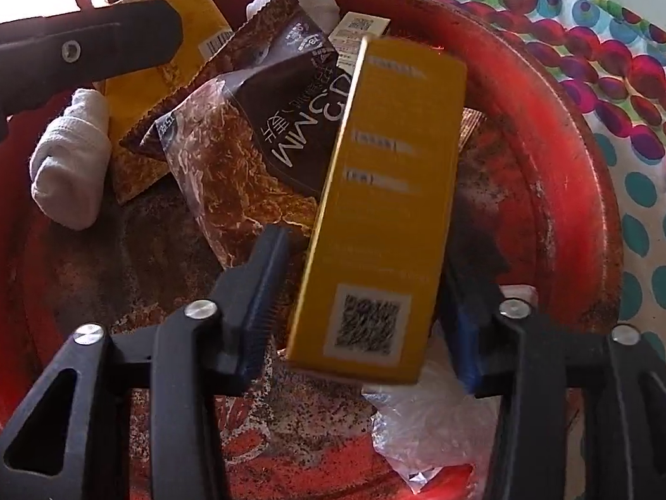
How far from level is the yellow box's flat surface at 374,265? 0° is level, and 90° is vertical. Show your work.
Normal (right, down, forward): (0.06, -0.01, -1.00)
Up: (-0.06, -0.42, -0.91)
Result: 25 deg

